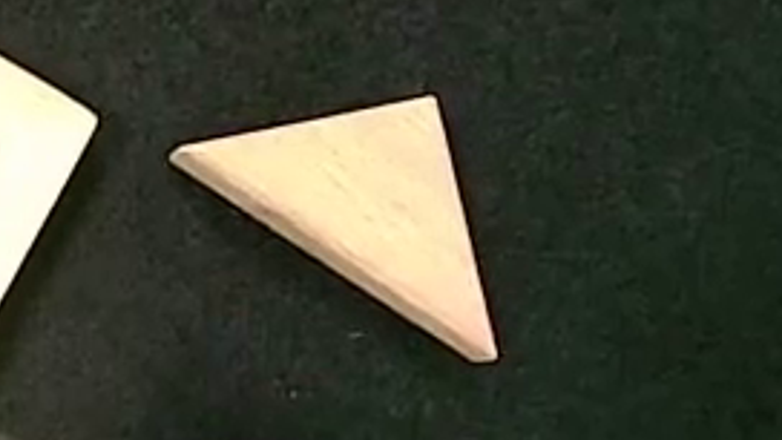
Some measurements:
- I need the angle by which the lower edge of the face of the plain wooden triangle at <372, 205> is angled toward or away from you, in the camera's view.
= 4 degrees toward me
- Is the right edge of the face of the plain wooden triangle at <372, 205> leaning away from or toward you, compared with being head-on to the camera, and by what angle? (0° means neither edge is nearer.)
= 18 degrees away from me
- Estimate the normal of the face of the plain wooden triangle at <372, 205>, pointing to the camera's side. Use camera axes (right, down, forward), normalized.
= (0.32, -0.06, -0.94)
